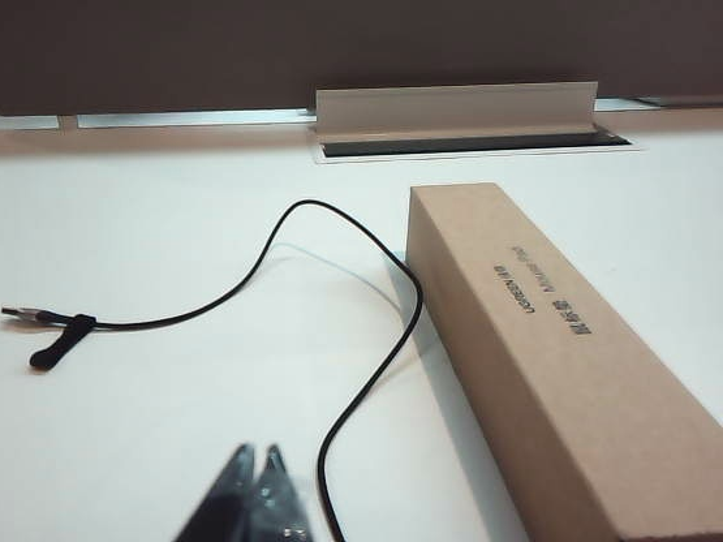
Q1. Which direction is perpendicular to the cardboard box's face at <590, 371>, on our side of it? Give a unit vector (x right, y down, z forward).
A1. x=0.02, y=-0.85, z=-0.53

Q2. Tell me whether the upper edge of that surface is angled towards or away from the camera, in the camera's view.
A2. Away from the camera

